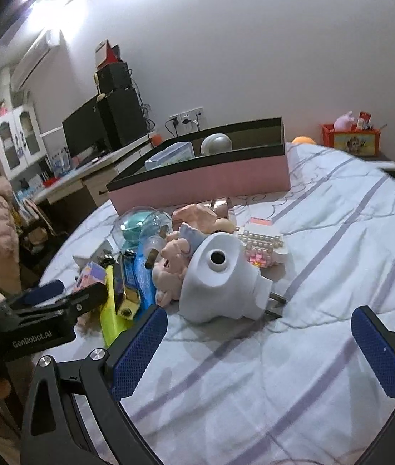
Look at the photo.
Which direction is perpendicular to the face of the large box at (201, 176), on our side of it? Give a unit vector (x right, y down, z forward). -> x=-0.31, y=0.57, z=-0.76
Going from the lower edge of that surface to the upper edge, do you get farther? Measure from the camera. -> No.
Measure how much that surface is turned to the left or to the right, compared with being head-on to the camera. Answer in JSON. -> {"direction": "left", "degrees": 20}
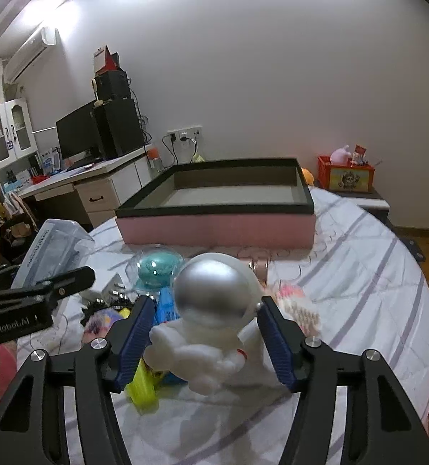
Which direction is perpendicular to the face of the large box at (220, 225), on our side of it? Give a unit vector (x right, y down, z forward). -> x=-0.26, y=0.48, z=-0.84
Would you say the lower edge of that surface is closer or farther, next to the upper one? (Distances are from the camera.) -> Farther.
